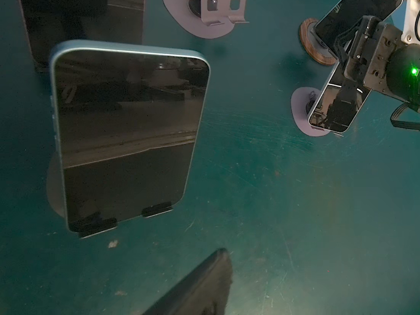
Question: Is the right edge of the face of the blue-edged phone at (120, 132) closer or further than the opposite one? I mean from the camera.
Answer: further

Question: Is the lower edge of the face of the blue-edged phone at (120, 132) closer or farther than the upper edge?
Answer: farther

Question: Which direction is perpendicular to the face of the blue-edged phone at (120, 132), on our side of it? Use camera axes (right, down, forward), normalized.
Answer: [0.32, 0.72, -0.62]

